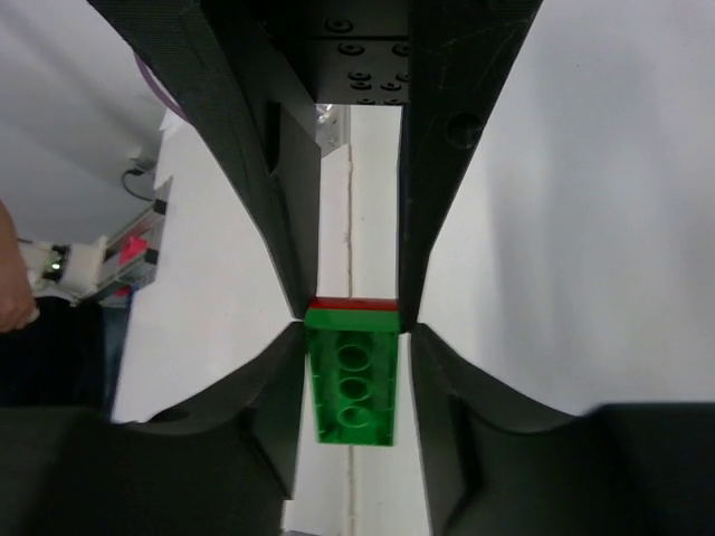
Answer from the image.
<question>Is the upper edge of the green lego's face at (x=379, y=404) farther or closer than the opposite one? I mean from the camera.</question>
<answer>Closer.</answer>
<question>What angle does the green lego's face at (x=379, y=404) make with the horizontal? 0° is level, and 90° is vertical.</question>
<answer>59 degrees.</answer>
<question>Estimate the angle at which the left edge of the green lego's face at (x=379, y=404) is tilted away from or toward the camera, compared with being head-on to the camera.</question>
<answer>Away by 5 degrees.</answer>
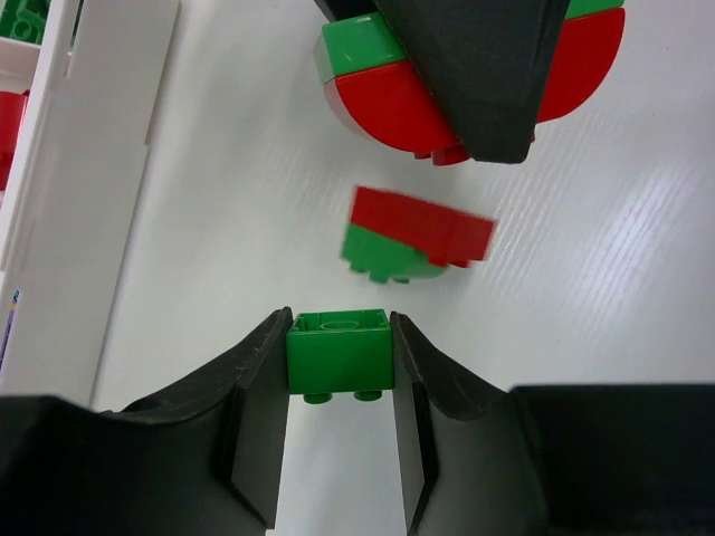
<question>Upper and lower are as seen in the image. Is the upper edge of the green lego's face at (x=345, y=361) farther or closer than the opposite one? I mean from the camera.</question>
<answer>Closer.</answer>
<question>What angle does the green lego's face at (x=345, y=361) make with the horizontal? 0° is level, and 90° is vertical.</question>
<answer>12 degrees.</answer>
